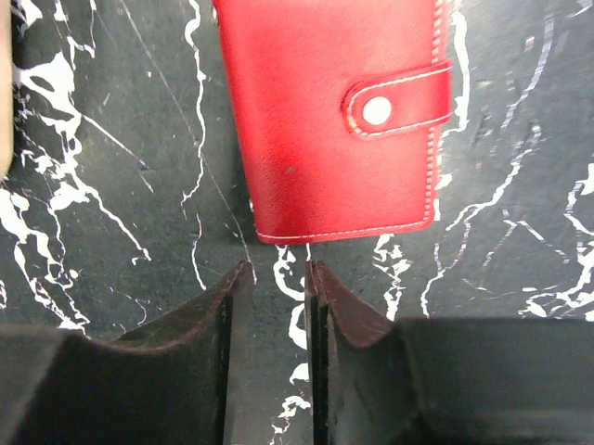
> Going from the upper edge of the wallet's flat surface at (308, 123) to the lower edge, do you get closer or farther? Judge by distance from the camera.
farther
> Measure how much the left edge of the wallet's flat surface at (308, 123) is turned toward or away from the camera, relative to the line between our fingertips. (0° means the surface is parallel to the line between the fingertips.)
2° away from the camera
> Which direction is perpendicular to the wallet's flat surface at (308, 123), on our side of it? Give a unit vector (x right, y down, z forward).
[-0.01, 0.42, -0.91]
